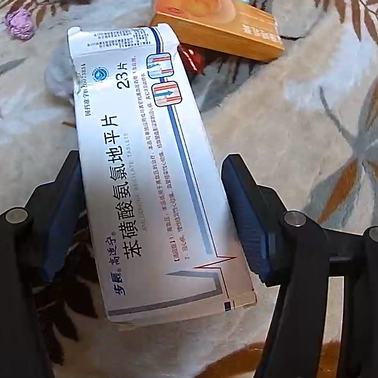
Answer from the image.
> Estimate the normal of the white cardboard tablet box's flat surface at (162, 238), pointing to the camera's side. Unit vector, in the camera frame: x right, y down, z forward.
x=0.09, y=-0.30, z=-0.95
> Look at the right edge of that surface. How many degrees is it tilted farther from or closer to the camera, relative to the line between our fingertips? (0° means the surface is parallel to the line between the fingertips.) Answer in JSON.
{"direction": "closer", "degrees": 1}
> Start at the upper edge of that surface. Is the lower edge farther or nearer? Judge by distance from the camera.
Nearer
